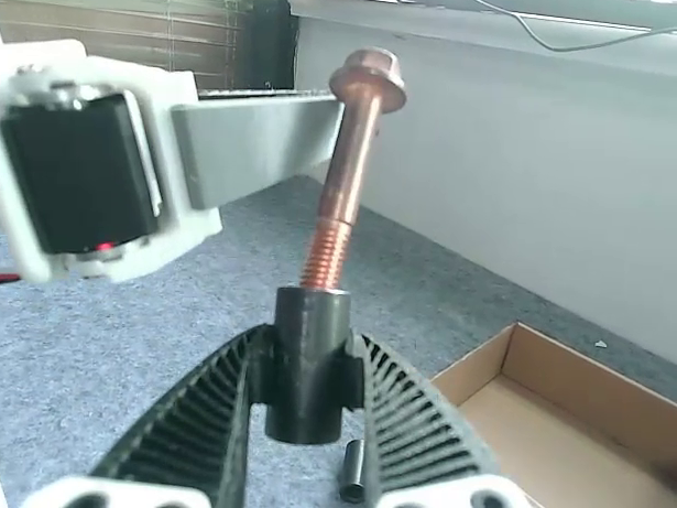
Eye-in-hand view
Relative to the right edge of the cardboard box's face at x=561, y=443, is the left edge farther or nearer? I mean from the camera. nearer
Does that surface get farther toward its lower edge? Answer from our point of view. nope
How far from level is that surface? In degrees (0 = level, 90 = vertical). 1°
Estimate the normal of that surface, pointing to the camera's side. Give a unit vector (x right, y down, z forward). [0.09, -0.88, -0.47]
